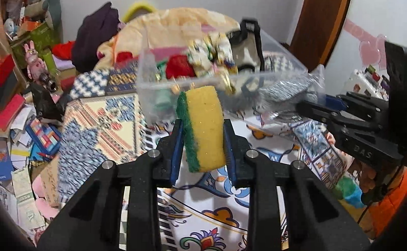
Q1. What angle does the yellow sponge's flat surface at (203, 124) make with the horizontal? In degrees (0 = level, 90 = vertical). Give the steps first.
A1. Normal (right, down, forward): x=0.16, y=-0.15, z=-0.98
Up: x=0.10, y=-0.55, z=-0.83
Result: 25 degrees

